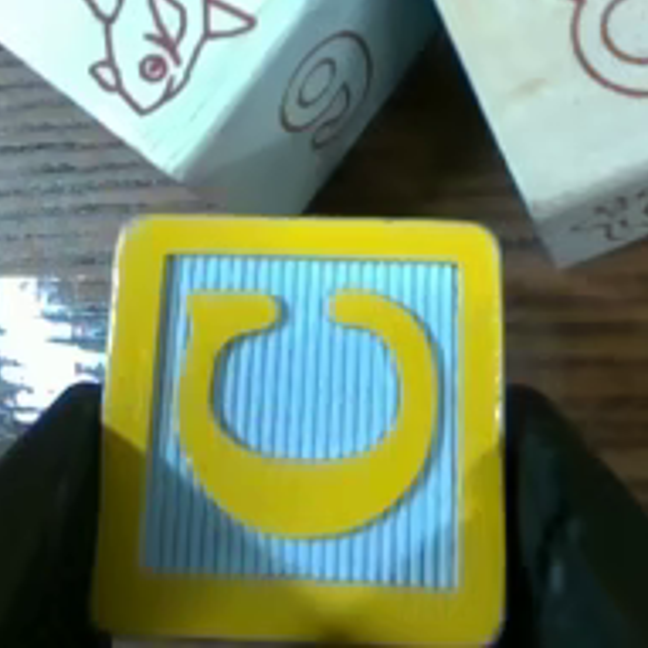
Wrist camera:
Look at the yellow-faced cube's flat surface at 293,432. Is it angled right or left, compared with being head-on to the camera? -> left
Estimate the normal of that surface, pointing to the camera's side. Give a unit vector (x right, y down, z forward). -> x=-0.12, y=-0.09, z=-0.99
